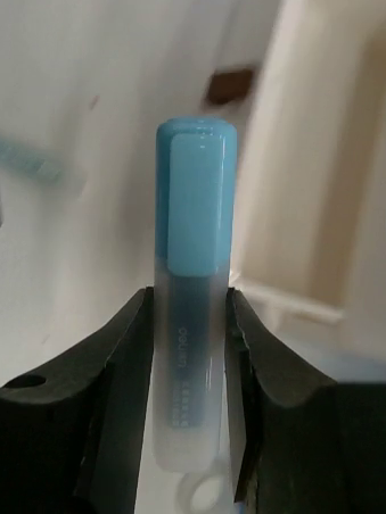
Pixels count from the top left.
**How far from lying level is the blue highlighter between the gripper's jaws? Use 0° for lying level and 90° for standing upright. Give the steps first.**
Ends: lower (184, 472); upper (200, 117)
Axis, upper to lower (right, down, forward): (-0.04, 0.95, 0.32)
Up: (0.41, -0.01, -0.91)
Result: 18°

